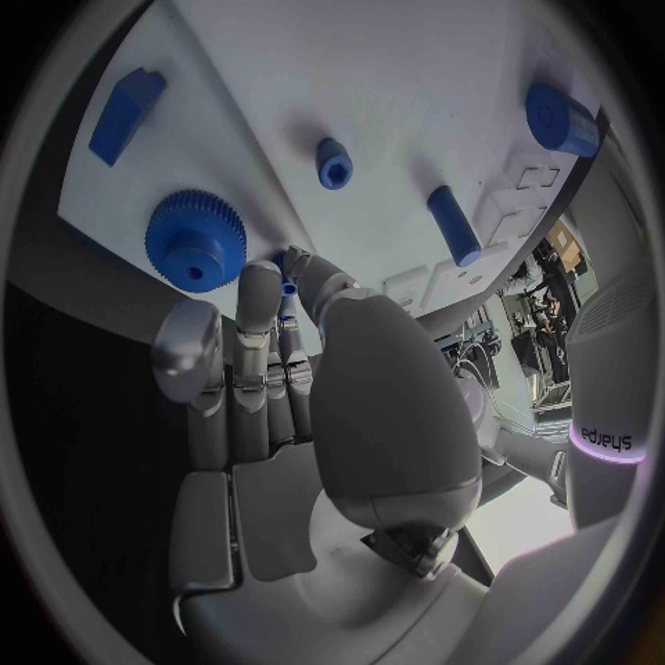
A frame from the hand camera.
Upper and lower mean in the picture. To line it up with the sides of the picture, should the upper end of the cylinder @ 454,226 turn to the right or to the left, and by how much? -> turn it 27 degrees right
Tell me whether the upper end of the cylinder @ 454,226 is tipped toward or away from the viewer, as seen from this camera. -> away
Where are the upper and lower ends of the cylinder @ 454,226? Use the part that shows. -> 435,191 and 472,263
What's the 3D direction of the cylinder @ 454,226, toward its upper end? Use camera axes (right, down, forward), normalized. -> (-0.26, -0.93, 0.27)
